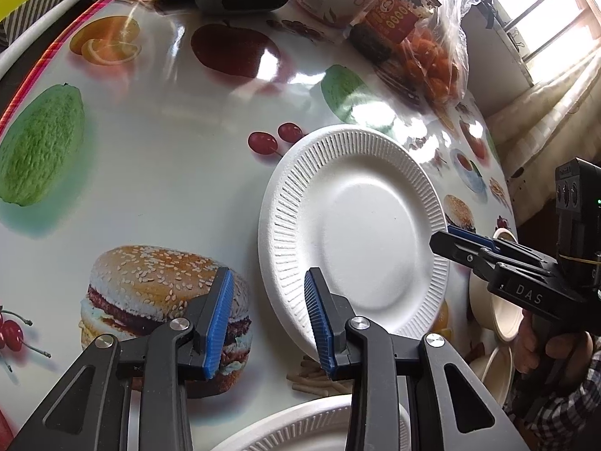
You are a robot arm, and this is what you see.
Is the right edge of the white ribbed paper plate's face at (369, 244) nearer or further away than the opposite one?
further away
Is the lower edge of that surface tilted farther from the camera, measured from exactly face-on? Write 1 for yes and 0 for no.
0
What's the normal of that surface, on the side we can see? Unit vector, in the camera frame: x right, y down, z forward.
[0.45, -0.20, -0.87]
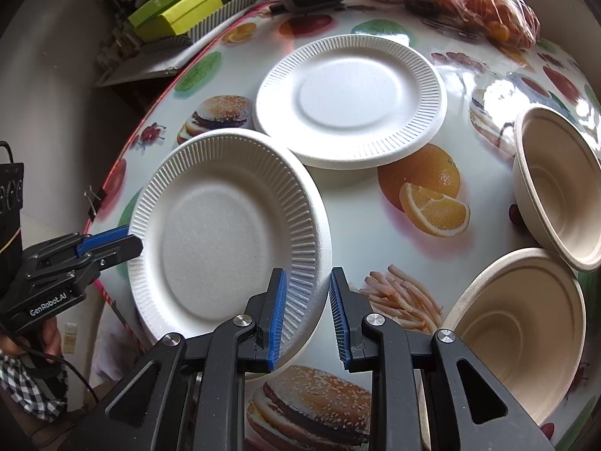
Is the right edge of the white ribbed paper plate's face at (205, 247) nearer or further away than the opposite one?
nearer
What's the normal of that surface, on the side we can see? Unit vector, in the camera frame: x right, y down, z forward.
[-0.27, -0.17, -0.95]
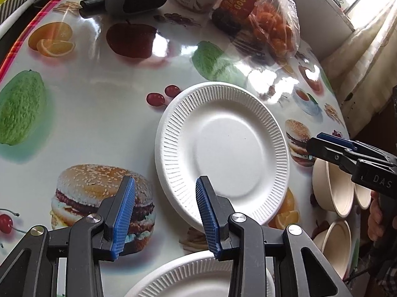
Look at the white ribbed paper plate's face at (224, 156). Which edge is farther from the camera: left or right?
right
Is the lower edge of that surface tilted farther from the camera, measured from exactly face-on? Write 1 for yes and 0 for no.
0
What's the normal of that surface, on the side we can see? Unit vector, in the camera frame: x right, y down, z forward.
[0.41, -0.28, -0.87]
